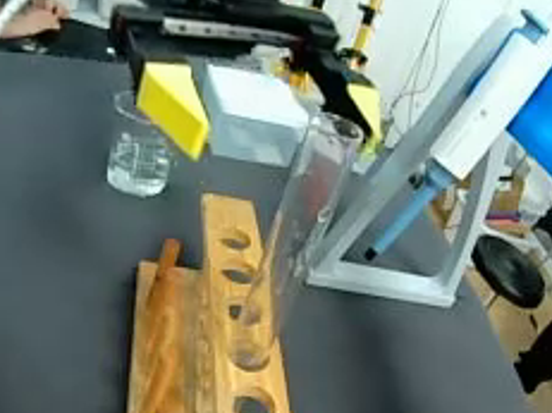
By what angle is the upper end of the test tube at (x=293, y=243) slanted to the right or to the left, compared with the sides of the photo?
22° right.
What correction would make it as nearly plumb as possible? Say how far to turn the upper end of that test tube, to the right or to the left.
Turn it 2° right.
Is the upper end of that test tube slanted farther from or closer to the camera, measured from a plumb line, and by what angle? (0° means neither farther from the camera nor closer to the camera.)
1° farther.
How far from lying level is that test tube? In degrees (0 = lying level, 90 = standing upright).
88°.
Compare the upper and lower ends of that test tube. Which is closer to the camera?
Upper.
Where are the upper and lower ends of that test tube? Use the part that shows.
(x=341, y=118) and (x=240, y=366)
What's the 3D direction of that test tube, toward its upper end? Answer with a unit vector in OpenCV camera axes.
[0.30, -0.82, -0.48]
